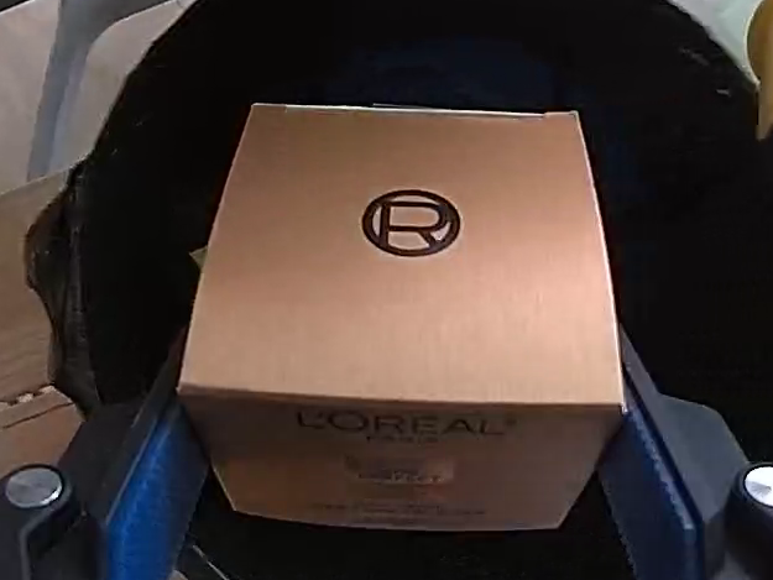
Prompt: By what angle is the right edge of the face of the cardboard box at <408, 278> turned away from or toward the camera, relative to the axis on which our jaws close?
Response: 1 degree away

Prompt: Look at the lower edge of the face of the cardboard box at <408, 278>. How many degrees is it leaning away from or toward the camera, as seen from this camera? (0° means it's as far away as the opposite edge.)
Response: 32 degrees toward

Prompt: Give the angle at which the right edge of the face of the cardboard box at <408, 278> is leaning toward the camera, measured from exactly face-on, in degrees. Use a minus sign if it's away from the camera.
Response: -3

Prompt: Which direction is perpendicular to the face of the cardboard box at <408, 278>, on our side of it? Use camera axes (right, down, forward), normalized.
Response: x=0.02, y=-0.52, z=-0.86

